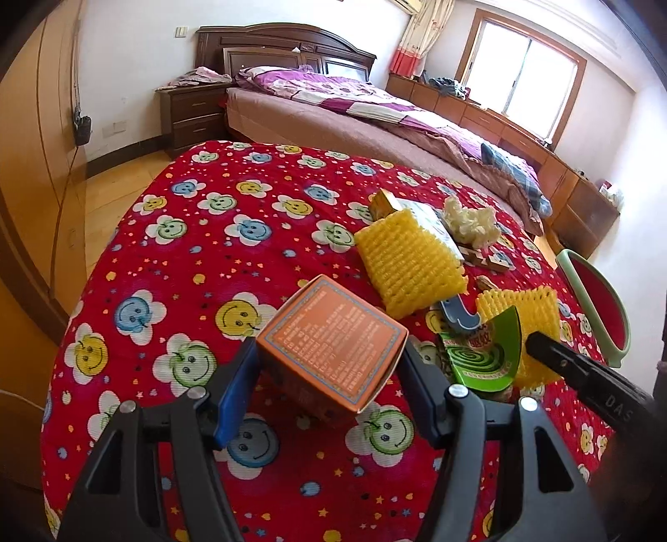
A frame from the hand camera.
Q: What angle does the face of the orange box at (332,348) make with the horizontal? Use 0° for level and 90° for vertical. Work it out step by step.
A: Normal (right, down, forward): x=0.16, y=-0.63, z=-0.76
Up: x=0.22, y=-0.67, z=-0.71
Result: 5 degrees.
